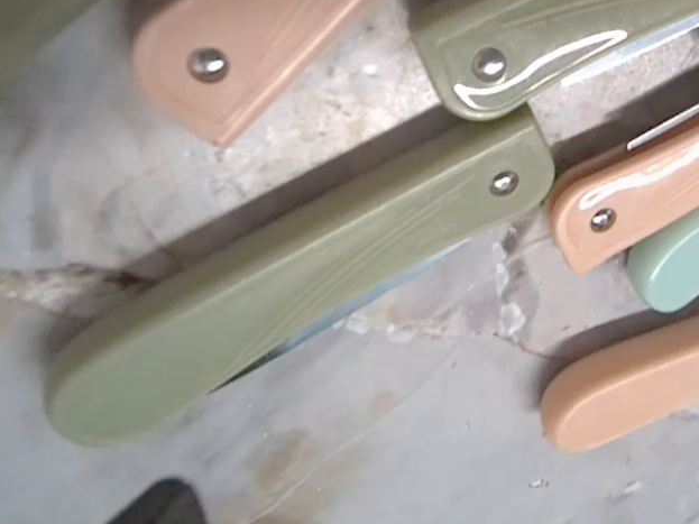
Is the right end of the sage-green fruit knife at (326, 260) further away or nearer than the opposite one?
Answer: nearer
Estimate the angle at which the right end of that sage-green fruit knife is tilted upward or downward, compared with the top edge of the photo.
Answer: 31 degrees up
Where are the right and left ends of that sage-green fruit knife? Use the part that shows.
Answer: (540, 134) and (51, 422)
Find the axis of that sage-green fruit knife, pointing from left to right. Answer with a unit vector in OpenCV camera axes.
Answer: [0.86, -0.46, -0.23]
